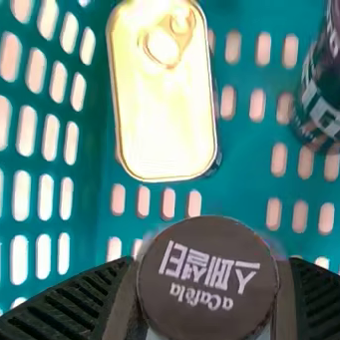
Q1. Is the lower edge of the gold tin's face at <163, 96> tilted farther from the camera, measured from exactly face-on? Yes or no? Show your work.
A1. Normal (right, down, forward): x=-0.19, y=-0.10, z=-0.98
Result: no

